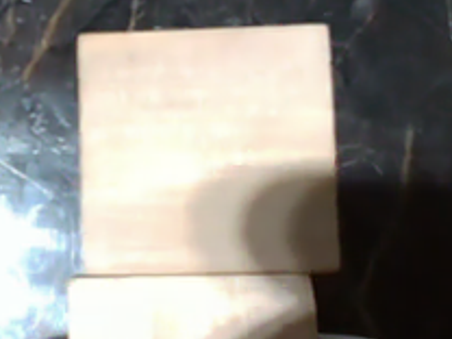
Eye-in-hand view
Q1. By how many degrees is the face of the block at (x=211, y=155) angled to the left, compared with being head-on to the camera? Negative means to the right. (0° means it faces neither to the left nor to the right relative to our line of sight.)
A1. -7

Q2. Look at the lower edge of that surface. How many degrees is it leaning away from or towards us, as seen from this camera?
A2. towards us by 6 degrees

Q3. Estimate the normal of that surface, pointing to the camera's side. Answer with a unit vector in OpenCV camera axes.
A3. (0.13, -0.09, -0.99)

